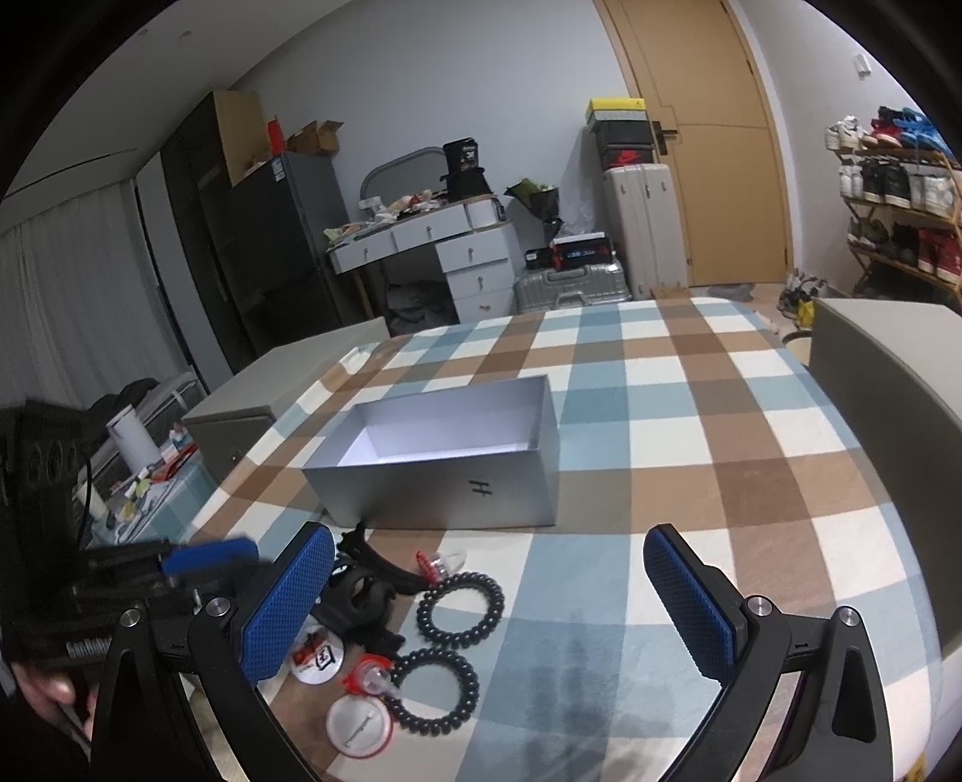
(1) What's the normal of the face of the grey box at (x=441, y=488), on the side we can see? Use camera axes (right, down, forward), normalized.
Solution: (-0.20, 0.47, -0.86)
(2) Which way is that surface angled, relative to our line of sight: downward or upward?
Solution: downward
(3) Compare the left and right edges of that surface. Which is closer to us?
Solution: the right edge
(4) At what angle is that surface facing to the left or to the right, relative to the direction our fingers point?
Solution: 11 deg to the left
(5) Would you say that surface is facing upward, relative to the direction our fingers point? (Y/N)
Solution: N
